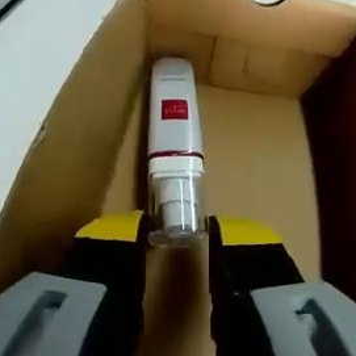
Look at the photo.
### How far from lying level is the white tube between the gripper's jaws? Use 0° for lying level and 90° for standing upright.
0 deg

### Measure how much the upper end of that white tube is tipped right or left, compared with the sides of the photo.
left by 3 deg

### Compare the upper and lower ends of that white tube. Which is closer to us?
the lower end

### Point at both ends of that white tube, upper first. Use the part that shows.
<172, 58> and <181, 244>

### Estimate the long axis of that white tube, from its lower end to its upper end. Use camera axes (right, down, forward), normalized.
[-0.05, -0.90, 0.43]

